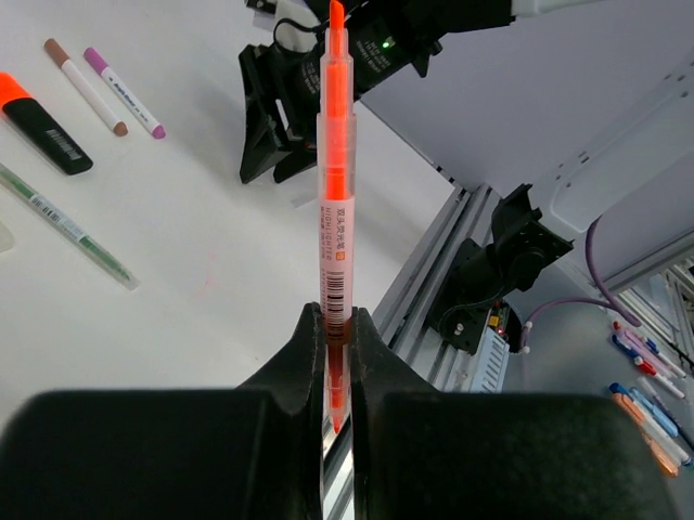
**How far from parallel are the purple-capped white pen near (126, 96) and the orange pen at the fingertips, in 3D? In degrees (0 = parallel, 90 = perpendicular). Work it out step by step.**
Ends: upper (86, 49); lower (162, 137)
Axis, lower to upper (right, down, forward): (-0.67, -0.74, 0.12)
Other ends: upper (338, 0); lower (335, 431)
Other axis, lower to upper: (0.02, -0.92, -0.39)
Result: 52 degrees

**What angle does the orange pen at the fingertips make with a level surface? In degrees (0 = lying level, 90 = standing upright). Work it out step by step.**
Ends: lower (335, 431); upper (338, 0)
Axis, upper to lower (right, down, forward): (-0.02, 0.92, 0.39)
Up: (0.51, -0.56, -0.66)
Result: 51 degrees

